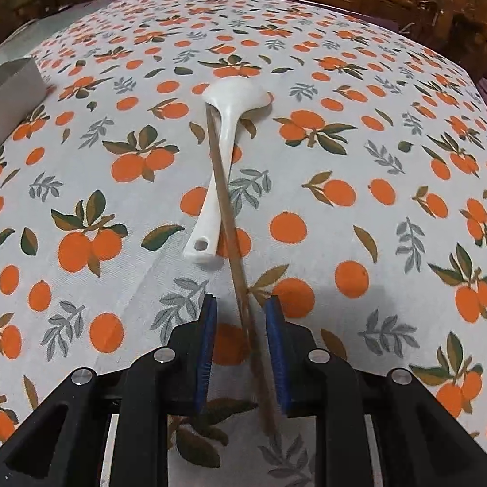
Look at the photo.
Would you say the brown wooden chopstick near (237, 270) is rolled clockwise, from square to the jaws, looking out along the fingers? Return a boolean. false
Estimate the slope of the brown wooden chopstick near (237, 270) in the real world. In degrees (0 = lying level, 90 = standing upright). 1 degree
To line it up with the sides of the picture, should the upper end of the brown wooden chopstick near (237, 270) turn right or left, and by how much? turn it right by 11 degrees
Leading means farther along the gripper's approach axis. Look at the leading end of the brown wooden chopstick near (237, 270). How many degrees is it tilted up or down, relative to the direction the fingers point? up by 49 degrees
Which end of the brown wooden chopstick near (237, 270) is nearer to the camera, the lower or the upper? lower
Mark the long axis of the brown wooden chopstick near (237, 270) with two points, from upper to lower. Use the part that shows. (206, 103) and (271, 435)
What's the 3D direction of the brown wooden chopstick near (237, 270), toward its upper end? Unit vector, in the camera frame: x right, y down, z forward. (-0.19, -0.89, 0.41)
